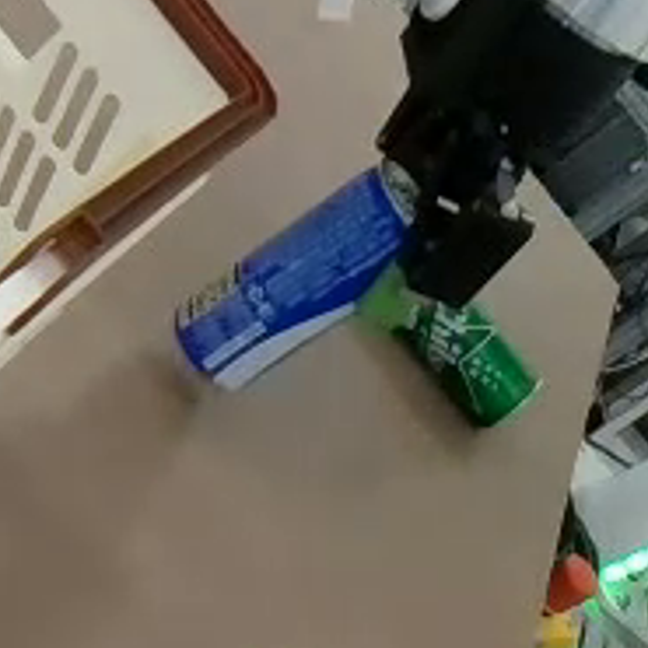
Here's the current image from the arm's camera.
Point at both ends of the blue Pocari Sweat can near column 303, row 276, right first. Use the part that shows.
column 411, row 184 and column 196, row 369
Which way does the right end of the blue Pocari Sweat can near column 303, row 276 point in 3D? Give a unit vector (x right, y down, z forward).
(0.71, -0.59, -0.39)
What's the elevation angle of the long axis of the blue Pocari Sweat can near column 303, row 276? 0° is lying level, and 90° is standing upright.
84 deg
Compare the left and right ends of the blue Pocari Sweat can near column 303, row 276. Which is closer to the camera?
Right
